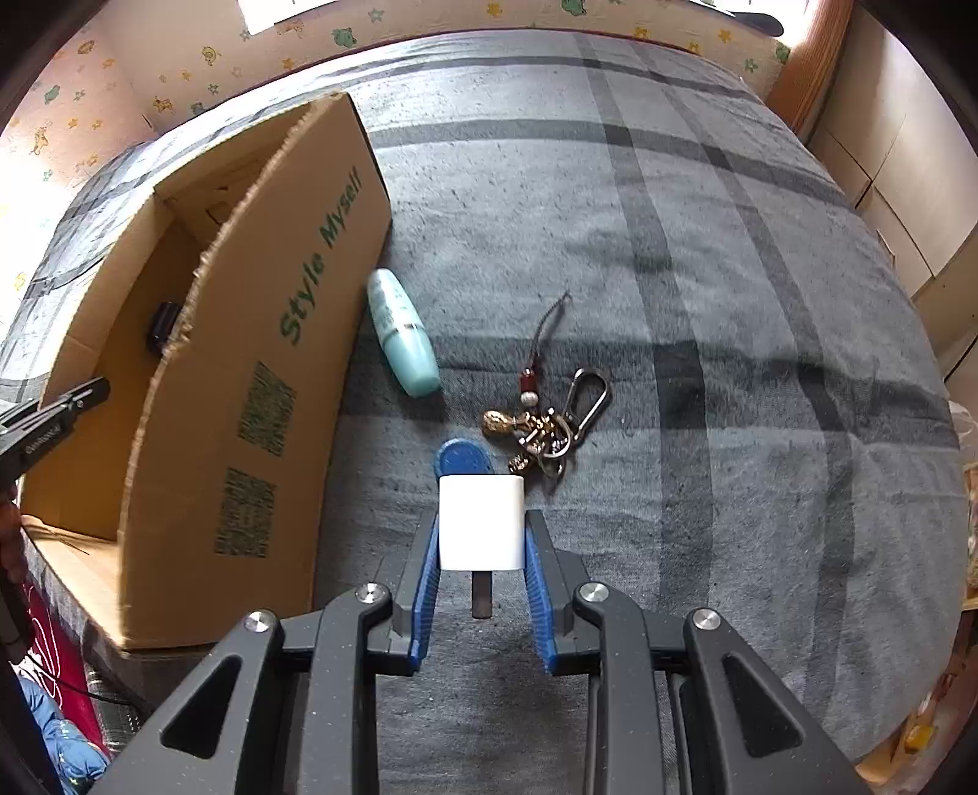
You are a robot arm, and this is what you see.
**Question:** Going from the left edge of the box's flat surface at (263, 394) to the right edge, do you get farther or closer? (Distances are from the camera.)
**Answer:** farther

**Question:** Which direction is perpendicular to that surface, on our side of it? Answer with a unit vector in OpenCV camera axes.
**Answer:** [0.99, 0.00, -0.14]

